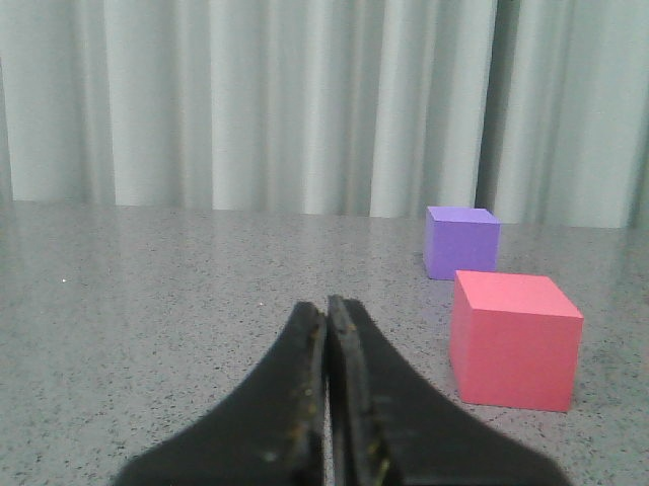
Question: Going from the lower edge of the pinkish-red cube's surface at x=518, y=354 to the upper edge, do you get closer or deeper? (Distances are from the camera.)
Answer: Closer.

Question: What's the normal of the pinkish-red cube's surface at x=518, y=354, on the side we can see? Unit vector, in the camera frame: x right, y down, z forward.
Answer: (-0.14, 0.31, -0.94)

